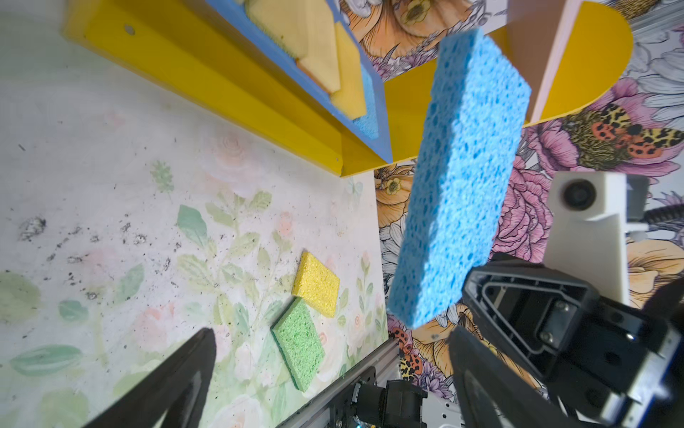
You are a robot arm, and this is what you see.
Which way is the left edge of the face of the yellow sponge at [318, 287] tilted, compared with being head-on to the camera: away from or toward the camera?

Toward.

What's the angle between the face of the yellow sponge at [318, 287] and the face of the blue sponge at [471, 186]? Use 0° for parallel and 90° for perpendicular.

31°.

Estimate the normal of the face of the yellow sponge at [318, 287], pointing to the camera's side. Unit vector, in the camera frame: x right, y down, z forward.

x=0.85, y=-0.14, z=-0.50

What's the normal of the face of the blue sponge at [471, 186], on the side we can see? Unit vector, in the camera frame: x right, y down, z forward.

x=0.60, y=0.23, z=-0.77

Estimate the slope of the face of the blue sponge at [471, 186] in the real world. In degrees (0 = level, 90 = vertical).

32°.

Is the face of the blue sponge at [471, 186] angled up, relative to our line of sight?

No.

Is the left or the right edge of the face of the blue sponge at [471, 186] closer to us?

Left.

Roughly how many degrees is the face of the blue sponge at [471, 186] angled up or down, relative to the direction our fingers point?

Up by 12°.

